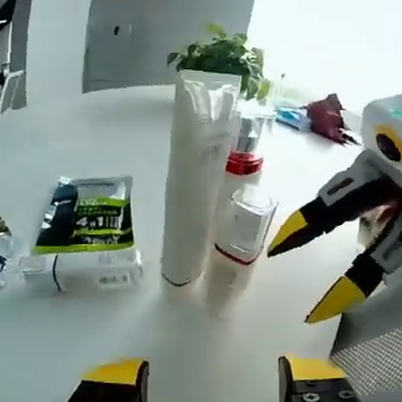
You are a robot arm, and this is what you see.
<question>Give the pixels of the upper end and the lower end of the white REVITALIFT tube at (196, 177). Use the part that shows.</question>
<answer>(214, 71) and (180, 285)</answer>
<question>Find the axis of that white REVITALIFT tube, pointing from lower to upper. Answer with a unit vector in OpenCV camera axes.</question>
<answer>[0.14, -0.85, -0.51]</answer>
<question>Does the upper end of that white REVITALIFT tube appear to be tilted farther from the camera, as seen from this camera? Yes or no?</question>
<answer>No</answer>
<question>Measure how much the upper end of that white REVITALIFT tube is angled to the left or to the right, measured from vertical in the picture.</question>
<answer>9° right</answer>
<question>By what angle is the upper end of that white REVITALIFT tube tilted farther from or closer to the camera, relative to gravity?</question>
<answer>2° farther</answer>
